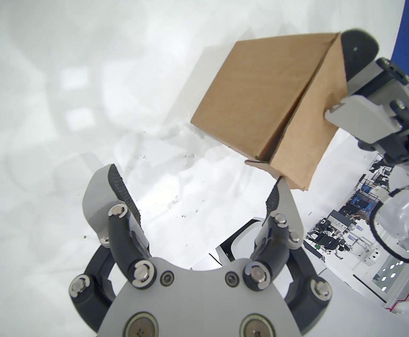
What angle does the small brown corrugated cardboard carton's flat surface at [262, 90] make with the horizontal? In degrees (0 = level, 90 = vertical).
87 degrees
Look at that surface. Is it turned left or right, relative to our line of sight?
Left
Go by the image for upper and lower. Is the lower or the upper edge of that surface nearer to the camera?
Lower
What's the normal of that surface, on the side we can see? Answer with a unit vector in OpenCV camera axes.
[-0.64, -0.24, -0.73]
